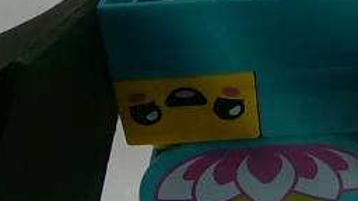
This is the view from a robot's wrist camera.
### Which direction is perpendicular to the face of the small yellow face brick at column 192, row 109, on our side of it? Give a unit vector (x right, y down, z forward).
[-0.13, 0.63, -0.76]

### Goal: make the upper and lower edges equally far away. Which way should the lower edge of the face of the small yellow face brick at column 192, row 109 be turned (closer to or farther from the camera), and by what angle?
Turn it closer to the camera by 41 degrees.

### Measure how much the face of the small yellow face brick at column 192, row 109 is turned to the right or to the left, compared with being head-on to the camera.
To the left by 9 degrees.

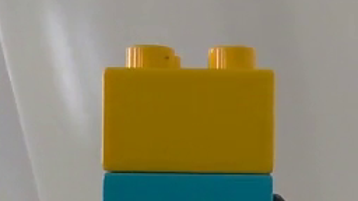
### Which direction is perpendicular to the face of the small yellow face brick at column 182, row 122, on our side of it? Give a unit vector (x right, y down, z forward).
[-0.03, -0.14, -0.99]

